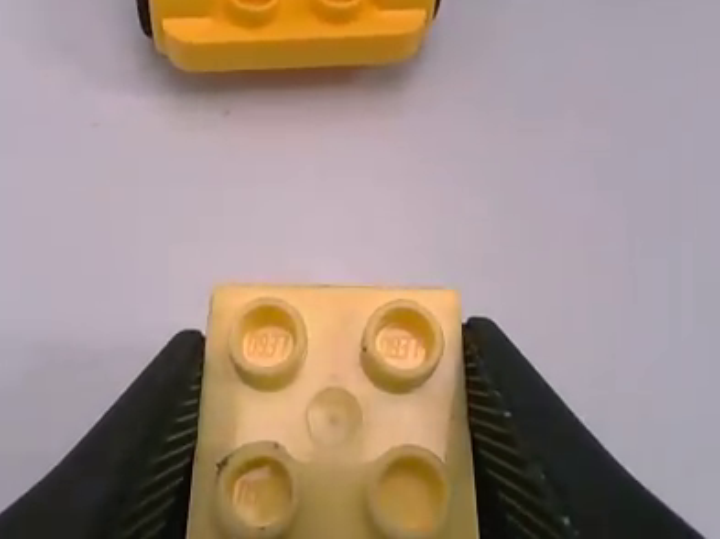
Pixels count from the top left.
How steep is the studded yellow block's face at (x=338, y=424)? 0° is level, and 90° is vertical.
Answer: 5 degrees.
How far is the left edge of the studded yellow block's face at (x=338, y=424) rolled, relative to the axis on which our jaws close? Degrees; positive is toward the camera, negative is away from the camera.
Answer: 1
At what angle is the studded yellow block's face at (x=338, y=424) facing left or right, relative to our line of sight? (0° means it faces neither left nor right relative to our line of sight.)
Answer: Right by 1 degree.
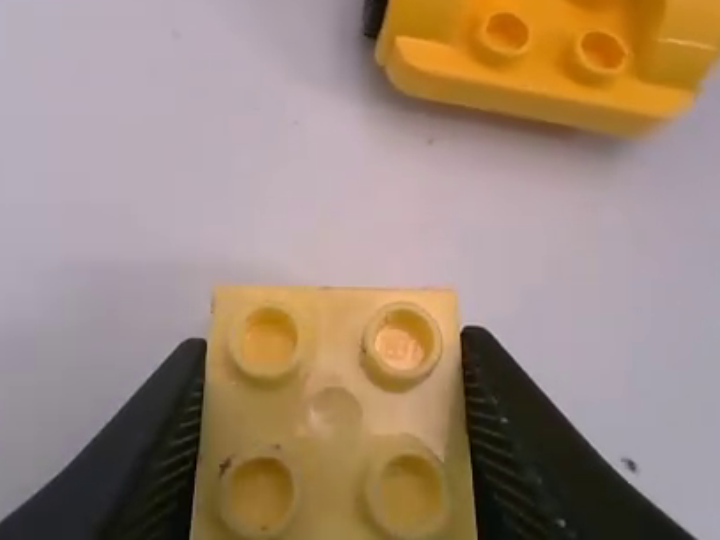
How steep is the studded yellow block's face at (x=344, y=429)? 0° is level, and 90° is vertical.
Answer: 4 degrees.
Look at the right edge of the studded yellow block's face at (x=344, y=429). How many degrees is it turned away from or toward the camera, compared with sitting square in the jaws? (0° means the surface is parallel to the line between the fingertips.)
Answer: Away by 3 degrees.
